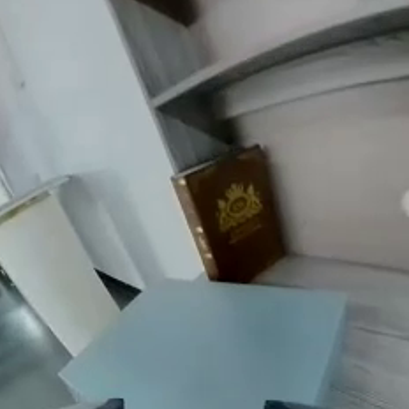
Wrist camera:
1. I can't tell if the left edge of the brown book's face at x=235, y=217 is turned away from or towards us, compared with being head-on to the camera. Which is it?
towards
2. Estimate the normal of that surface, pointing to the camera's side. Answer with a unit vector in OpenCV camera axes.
(0.54, 0.04, -0.84)
